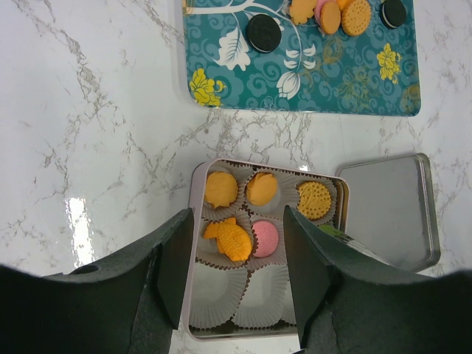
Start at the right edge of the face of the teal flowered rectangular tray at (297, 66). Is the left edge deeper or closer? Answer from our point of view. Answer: Closer.
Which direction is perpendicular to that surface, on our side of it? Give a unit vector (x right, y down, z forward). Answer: x=0.35, y=-0.04, z=-0.93
